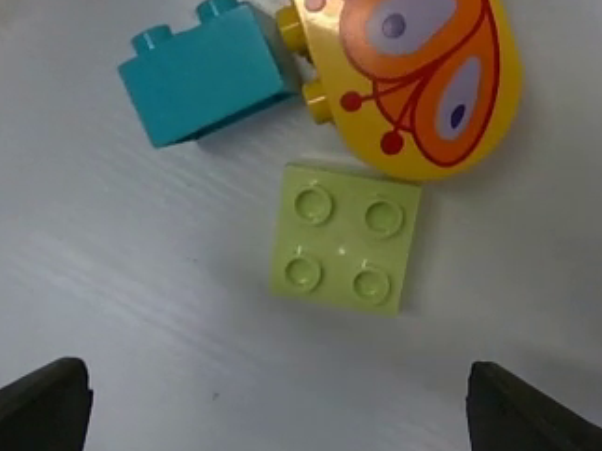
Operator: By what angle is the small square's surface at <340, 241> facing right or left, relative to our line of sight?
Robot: 3 deg left.
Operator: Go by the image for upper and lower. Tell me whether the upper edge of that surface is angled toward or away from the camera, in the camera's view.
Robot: Toward.
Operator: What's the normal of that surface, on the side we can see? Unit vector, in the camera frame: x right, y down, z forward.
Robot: (-0.10, 0.23, -0.97)
